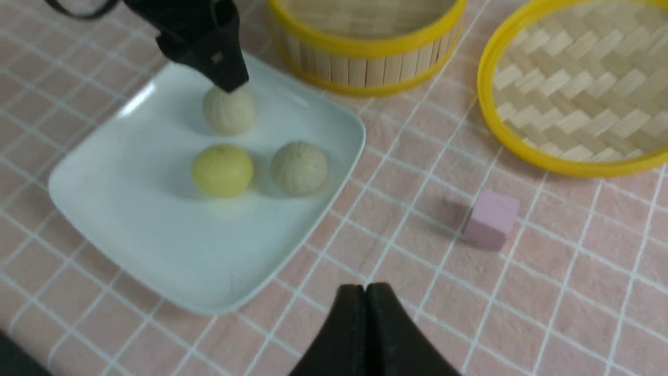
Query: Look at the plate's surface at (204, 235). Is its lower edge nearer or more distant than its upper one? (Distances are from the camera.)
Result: Nearer
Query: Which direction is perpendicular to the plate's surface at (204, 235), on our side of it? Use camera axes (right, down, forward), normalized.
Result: x=-0.06, y=-0.51, z=-0.86
